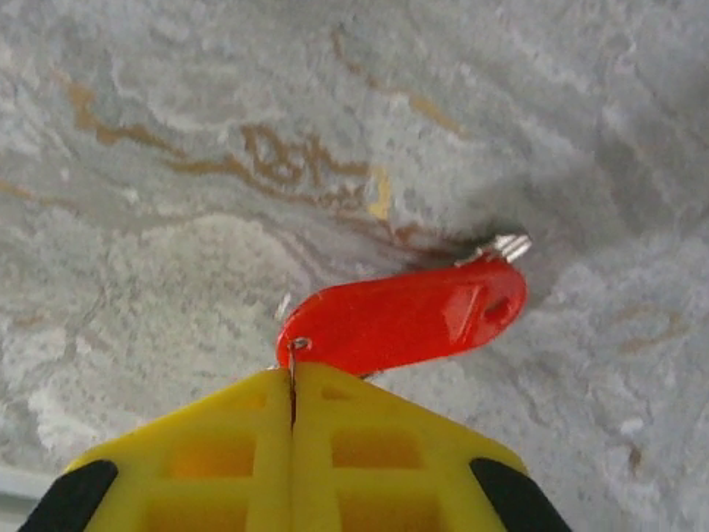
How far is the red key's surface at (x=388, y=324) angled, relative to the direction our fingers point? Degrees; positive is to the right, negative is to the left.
2
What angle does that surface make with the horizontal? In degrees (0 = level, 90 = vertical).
4°
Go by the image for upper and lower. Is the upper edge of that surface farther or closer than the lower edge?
closer
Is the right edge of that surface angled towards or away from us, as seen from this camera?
away from us
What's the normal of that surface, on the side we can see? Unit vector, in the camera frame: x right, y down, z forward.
[0.14, 0.54, -0.83]
